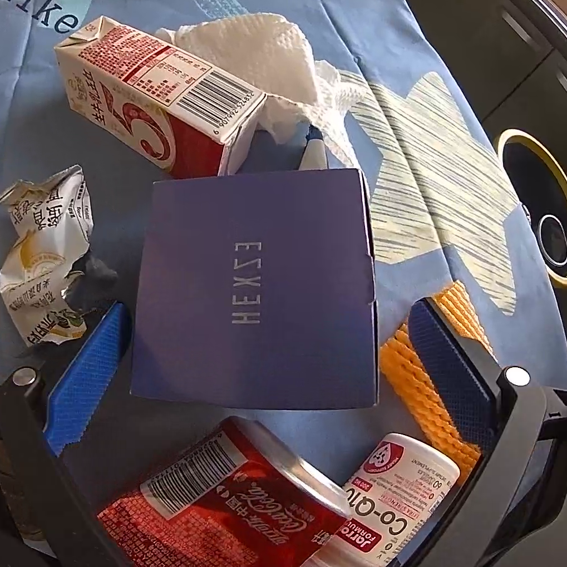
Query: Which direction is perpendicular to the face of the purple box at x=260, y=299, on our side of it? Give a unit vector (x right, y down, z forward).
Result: (-0.10, -0.22, -0.97)
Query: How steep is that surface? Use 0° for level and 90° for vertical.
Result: 22 deg
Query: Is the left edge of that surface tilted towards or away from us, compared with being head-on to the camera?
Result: away
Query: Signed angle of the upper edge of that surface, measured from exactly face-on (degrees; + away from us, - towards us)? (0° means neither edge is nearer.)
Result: 10
